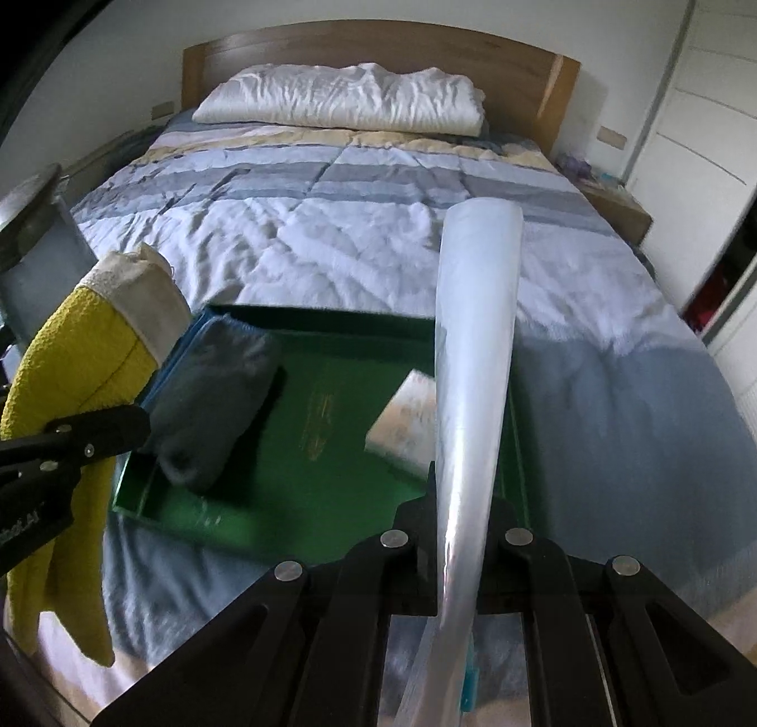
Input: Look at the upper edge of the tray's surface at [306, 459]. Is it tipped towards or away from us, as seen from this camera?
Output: away
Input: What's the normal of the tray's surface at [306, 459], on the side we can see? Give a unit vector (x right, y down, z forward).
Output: (0.04, -0.66, -0.75)
